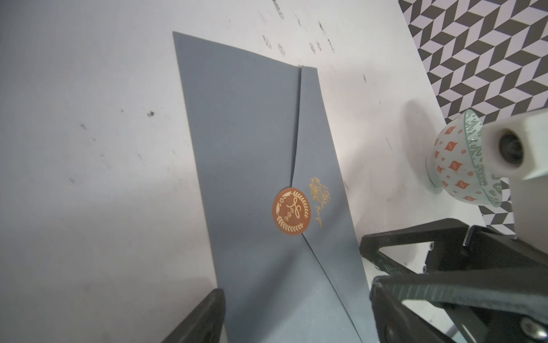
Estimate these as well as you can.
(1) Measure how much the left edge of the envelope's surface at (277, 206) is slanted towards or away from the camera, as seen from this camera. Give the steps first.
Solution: Normal (right, down, forward): x=0.46, y=-0.26, z=-0.85
Result: 29 degrees towards
